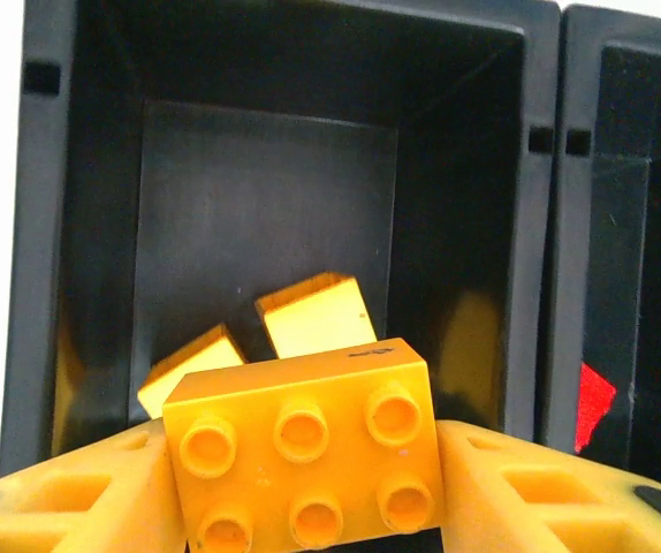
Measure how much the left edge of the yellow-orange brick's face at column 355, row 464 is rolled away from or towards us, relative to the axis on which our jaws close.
towards by 4°
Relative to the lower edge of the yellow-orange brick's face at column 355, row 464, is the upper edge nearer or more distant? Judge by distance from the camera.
nearer
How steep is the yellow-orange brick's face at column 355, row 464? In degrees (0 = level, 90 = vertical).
8°
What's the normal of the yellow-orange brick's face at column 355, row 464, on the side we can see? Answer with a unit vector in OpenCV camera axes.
(0.12, 0.12, -0.99)
